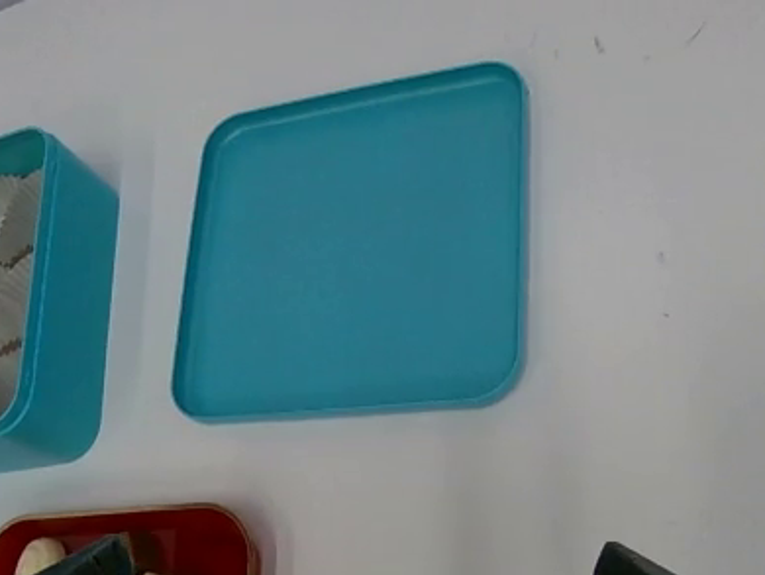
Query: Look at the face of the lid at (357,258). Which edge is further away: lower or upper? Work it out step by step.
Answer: Normal (right, down, forward): [-0.34, -0.45, -0.83]
Result: upper
